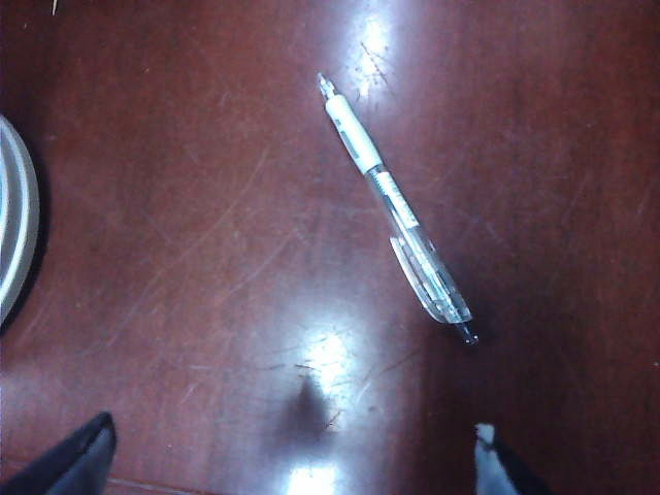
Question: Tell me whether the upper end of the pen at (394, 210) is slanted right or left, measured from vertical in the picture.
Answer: Left

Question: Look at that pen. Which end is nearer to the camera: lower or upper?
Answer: Lower

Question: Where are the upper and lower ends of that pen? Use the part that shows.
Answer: (320, 72) and (468, 347)

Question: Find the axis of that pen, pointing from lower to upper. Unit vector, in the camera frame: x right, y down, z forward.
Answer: (-0.43, -0.87, 0.23)

